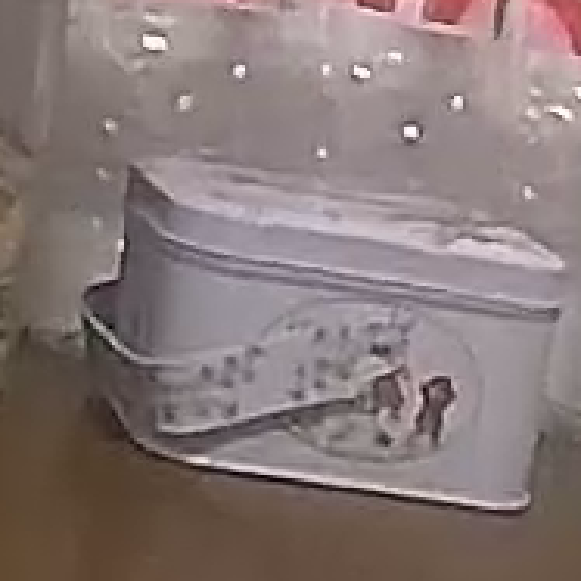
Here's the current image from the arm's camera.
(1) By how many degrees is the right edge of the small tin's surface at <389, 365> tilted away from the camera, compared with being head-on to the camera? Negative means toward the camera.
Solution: 20
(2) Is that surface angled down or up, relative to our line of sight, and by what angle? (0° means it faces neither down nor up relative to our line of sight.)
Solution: down by 12°
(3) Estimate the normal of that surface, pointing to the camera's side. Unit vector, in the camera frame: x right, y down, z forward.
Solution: [0.30, 0.16, -0.94]
